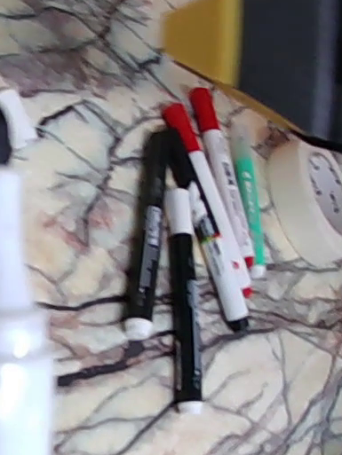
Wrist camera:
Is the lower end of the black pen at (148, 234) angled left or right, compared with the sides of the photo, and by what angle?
6 degrees left
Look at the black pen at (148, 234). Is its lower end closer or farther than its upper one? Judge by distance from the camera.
Closer
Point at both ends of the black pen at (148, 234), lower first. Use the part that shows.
(135, 340) and (157, 128)
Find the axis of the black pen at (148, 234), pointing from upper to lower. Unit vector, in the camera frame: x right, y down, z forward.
x=-0.08, y=0.84, z=-0.54
